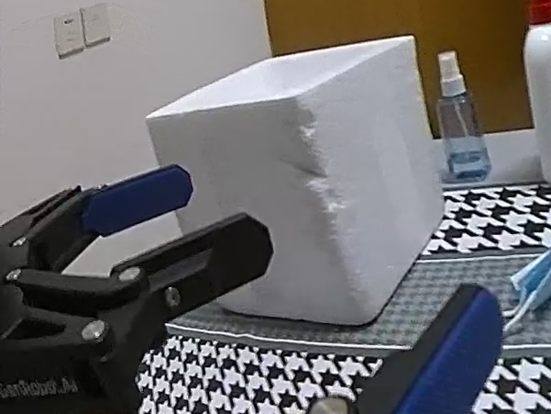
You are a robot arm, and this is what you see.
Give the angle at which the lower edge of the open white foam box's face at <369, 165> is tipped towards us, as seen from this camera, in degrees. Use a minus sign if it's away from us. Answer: 5
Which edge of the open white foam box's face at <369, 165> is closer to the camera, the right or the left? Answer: The left edge.
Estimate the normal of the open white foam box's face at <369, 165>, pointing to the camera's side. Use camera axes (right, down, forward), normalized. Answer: (0.73, -0.02, -0.68)
